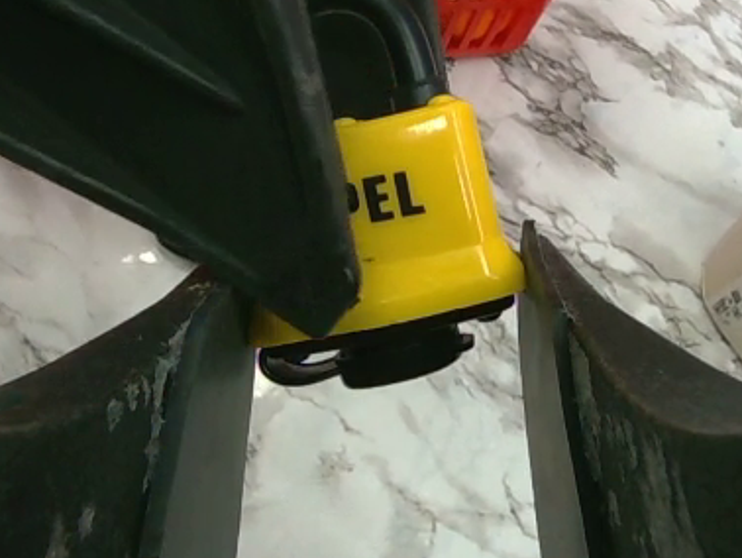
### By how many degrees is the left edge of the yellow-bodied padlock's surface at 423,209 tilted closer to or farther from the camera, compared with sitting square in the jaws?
farther by 2°

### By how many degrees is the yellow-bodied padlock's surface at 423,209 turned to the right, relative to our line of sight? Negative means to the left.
-3

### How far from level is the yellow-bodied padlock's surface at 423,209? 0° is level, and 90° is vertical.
27°

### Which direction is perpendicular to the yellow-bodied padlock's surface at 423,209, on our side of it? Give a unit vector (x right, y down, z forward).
x=-0.11, y=0.03, z=-0.99

